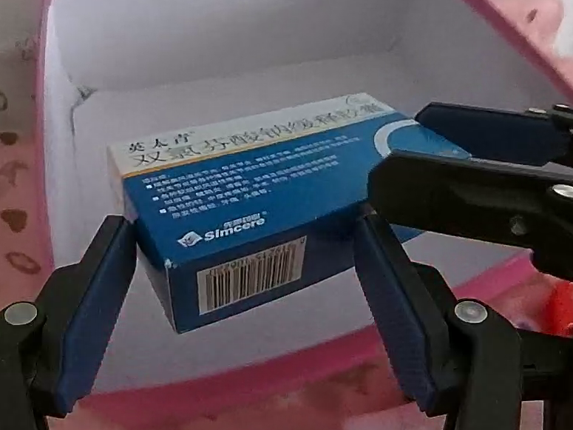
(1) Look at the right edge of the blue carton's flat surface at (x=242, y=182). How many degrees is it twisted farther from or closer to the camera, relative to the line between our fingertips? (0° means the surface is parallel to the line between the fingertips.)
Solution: Farther by 2 degrees.
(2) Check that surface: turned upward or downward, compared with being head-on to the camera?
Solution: Up.
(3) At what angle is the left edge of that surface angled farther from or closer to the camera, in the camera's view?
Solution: Closer by 4 degrees.
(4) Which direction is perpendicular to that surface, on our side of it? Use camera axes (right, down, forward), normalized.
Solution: x=0.11, y=-0.71, z=-0.70
